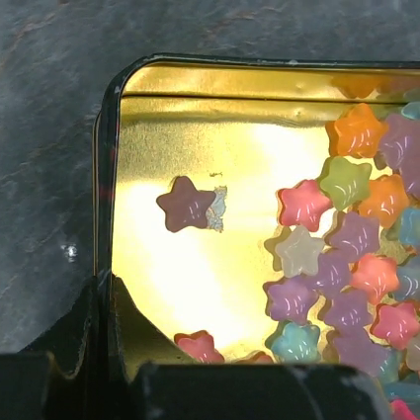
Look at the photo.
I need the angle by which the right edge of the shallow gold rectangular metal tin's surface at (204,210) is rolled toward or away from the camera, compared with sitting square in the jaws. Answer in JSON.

{"direction": "away", "degrees": 1}

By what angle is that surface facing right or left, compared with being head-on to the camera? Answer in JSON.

{"direction": "right", "degrees": 14}

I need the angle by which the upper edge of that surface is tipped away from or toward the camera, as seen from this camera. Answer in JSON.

{"direction": "toward", "degrees": 1}

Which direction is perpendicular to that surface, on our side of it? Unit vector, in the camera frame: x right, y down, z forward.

x=0.26, y=0.01, z=-0.97

